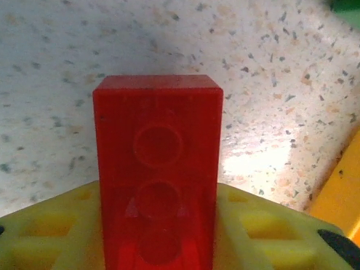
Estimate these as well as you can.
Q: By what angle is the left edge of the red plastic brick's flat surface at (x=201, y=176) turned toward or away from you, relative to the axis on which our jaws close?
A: Toward by 4 degrees
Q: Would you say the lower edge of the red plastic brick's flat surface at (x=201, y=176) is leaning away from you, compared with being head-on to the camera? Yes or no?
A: Yes
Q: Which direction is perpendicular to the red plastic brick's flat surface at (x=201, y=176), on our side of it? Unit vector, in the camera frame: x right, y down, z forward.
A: (0.13, 0.33, -0.93)
